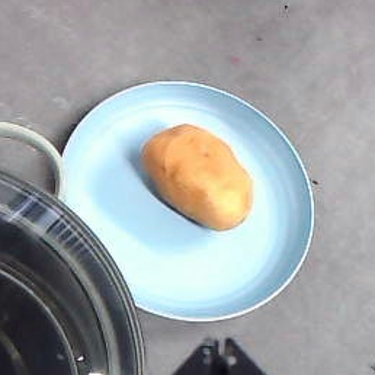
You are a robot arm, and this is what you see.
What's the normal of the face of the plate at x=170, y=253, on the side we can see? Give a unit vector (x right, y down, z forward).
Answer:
(0.20, -0.41, -0.89)
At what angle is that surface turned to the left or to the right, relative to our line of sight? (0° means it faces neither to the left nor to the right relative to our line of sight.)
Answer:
right by 11 degrees
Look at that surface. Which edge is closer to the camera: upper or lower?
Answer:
lower
